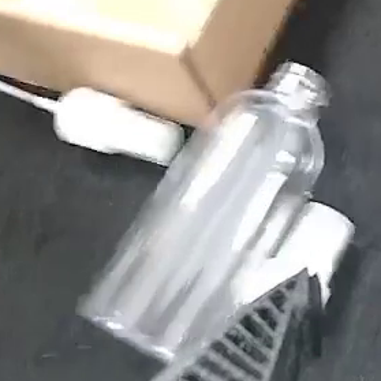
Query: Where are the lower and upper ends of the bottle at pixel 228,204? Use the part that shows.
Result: 134,346 and 314,72
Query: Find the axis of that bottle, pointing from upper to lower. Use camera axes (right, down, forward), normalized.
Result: x=-0.54, y=0.81, z=-0.23
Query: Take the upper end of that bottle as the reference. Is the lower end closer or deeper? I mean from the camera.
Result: closer
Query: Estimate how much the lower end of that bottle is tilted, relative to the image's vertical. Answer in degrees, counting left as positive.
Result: 33
